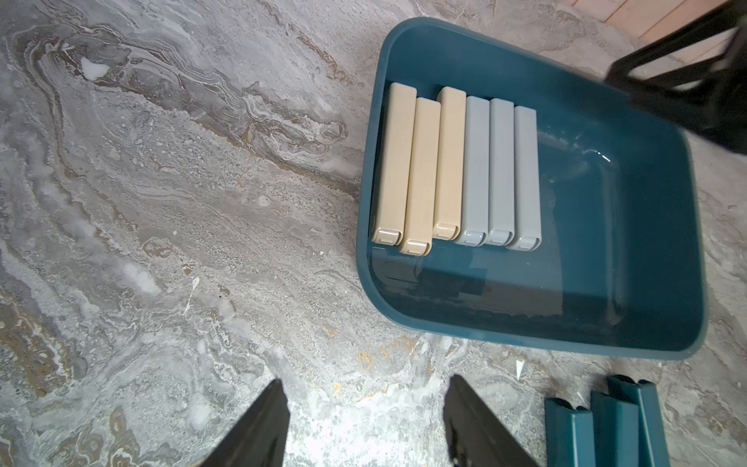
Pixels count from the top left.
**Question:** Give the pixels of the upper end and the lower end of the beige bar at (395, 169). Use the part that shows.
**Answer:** (404, 83) and (386, 244)

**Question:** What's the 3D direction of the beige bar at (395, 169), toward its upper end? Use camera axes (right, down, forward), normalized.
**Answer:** (0.12, -0.97, 0.20)

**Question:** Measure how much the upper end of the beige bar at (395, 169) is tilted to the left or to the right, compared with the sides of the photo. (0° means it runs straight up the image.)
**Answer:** right by 6°

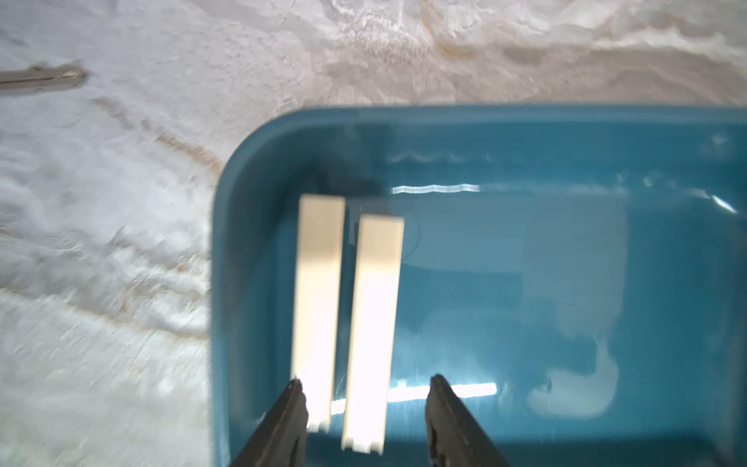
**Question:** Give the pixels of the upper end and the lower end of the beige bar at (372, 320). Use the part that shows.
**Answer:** (382, 215) and (361, 452)

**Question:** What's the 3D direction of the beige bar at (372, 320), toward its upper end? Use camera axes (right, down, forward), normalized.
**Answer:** (0.09, -1.00, -0.04)

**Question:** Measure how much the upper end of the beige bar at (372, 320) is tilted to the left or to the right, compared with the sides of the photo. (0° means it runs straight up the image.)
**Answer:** right by 5°

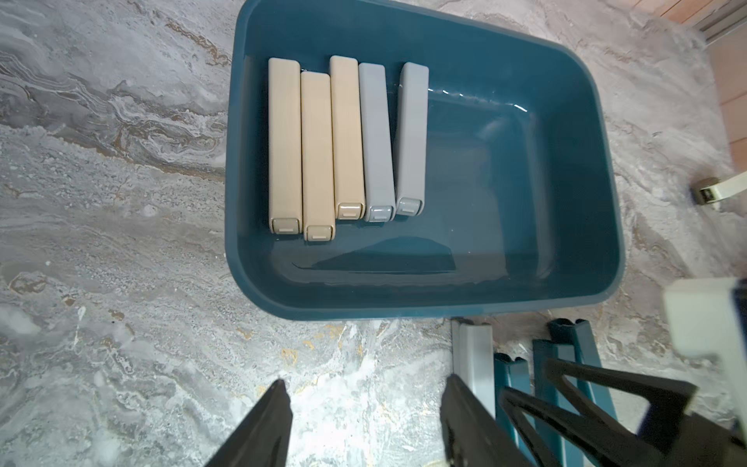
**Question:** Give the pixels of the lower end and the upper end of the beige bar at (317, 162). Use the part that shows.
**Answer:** (318, 240) and (315, 72)

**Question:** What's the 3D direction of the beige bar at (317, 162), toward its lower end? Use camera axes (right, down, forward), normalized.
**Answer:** (0.05, 0.98, -0.17)

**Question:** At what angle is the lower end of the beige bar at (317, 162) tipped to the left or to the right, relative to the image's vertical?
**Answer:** right by 1°

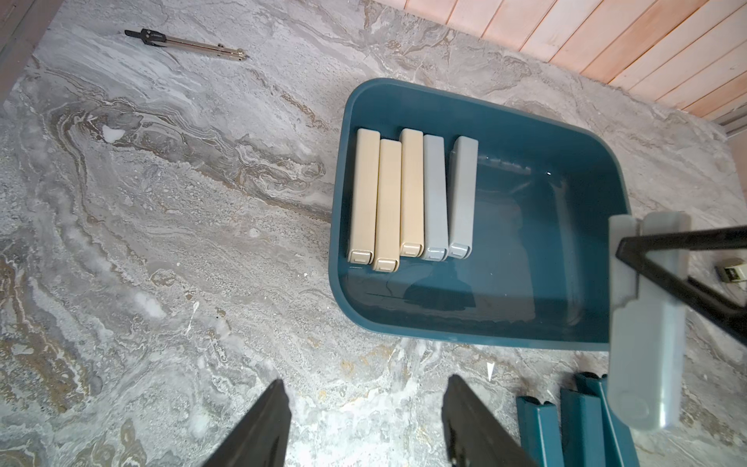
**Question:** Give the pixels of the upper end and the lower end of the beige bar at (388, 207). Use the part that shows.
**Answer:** (390, 139) and (386, 272)

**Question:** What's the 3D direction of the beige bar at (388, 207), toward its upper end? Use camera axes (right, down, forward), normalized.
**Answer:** (0.05, -0.96, 0.28)

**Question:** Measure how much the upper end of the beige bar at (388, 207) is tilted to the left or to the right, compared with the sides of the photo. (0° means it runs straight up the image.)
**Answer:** right by 2°

